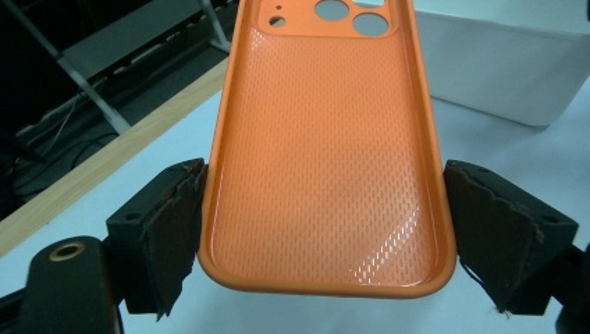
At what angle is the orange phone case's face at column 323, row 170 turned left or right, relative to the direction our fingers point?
Left by 5°
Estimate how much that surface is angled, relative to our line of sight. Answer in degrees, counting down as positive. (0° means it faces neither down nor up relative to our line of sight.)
-24
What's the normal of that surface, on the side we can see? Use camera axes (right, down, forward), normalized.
[-0.06, -0.42, -0.91]
